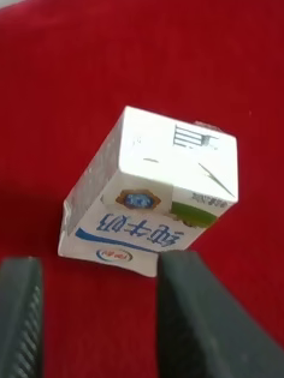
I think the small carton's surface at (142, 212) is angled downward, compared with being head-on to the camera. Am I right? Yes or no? Yes.
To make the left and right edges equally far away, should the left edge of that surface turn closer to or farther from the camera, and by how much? Turn it closer to the camera by 3 deg.
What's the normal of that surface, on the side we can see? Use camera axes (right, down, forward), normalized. (-0.03, 0.86, -0.51)
